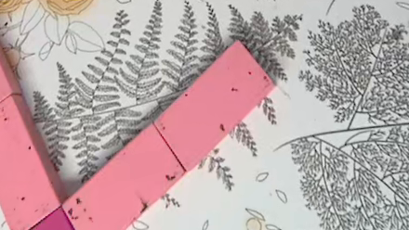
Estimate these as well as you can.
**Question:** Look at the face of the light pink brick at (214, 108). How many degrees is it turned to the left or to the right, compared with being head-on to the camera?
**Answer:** 8° left.

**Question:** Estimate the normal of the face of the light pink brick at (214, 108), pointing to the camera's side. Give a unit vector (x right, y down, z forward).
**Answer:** [-0.15, -0.03, -0.99]

